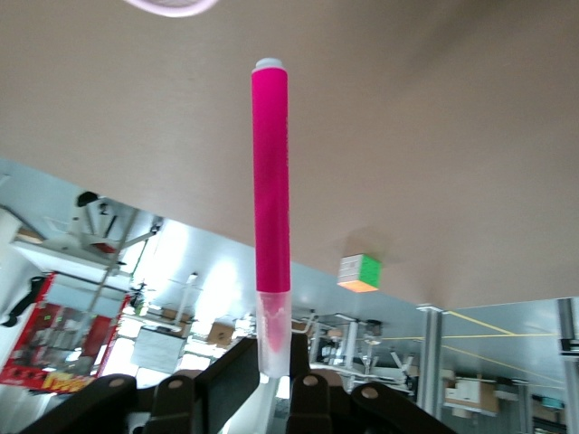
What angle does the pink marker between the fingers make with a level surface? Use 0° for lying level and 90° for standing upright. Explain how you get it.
Ends: upper column 268, row 59; lower column 275, row 377
Axis, lower to upper (right, down, forward): (-0.02, -1.00, -0.05)
Up: (-0.20, 0.88, -0.42)
Result: 59 degrees.

